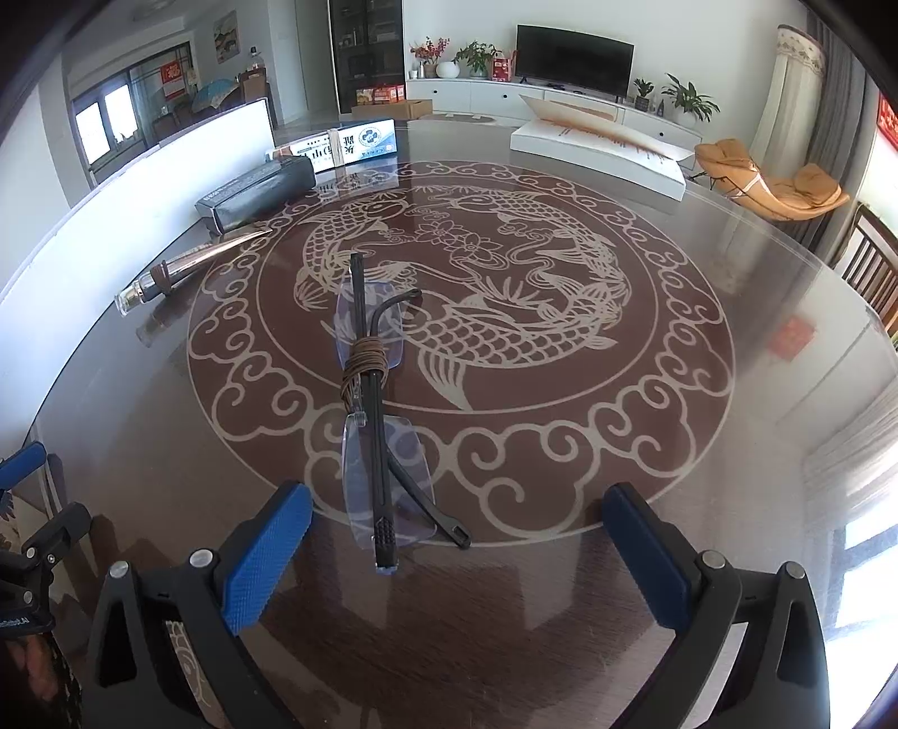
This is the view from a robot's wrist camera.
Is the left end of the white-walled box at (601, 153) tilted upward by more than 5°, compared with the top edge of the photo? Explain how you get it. Ends: left (512, 130); right (686, 187)
Result: yes
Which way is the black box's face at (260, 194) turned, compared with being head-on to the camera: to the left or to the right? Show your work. Normal (right, down, forward): x=0.77, y=0.46, z=-0.44
Result: to the right
